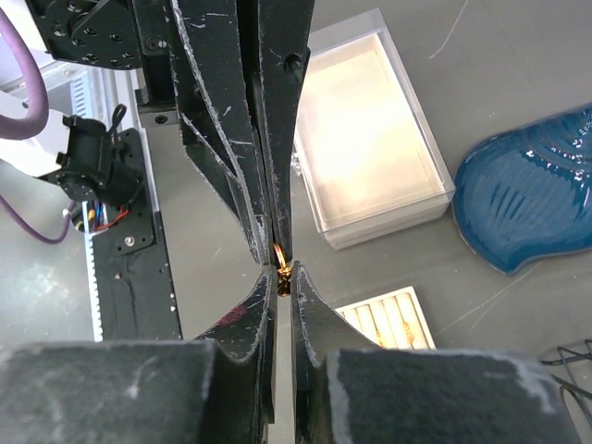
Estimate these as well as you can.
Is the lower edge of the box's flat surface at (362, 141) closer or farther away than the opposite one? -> closer
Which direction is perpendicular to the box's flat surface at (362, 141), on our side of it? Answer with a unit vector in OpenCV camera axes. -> x=-0.28, y=-0.19, z=-0.94
